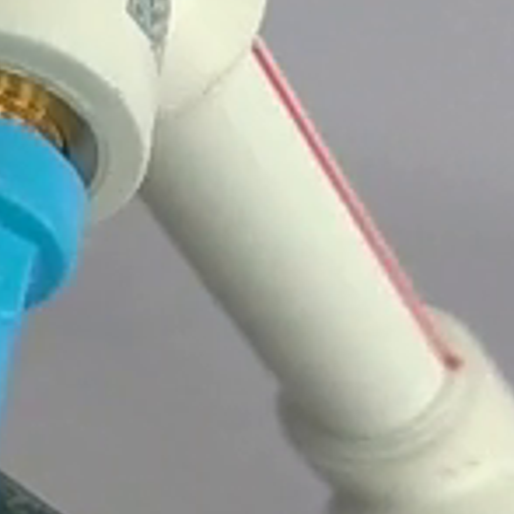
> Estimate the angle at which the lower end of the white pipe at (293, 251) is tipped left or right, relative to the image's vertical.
right by 30 deg
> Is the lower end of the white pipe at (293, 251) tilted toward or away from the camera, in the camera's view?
away from the camera
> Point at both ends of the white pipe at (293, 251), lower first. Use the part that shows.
(395, 430) and (194, 81)
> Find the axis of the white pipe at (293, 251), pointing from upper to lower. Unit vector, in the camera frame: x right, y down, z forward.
[0.34, 0.61, 0.71]
